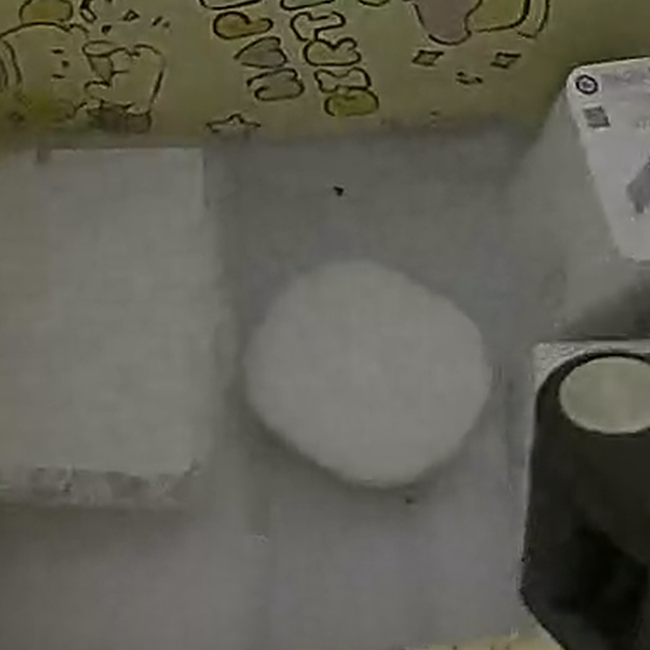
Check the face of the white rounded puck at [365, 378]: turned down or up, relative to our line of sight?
up
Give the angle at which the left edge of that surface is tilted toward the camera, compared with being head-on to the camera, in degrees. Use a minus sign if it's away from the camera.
-7
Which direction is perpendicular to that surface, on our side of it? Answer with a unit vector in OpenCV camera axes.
[-0.15, -0.38, -0.91]
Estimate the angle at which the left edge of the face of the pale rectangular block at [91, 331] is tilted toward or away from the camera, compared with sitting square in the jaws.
away by 4°
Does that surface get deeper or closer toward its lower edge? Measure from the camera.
closer
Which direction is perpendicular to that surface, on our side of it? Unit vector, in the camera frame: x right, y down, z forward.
[0.00, -0.30, -0.95]
